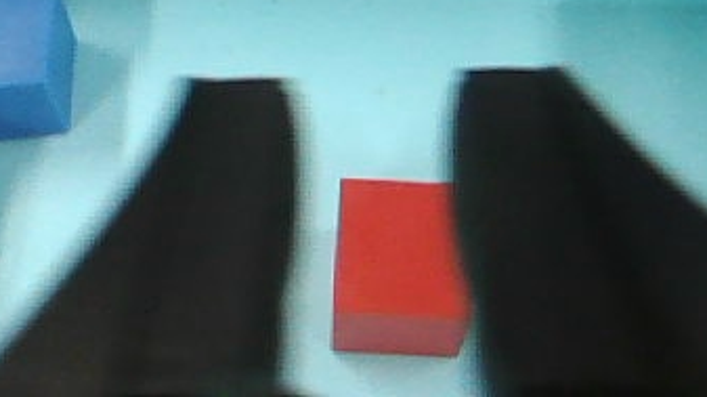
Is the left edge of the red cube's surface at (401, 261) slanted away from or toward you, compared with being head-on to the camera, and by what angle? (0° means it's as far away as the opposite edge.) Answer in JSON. {"direction": "toward", "degrees": 4}
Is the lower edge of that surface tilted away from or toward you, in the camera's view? toward
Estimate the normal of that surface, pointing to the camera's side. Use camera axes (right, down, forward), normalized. x=0.03, y=-0.36, z=-0.93
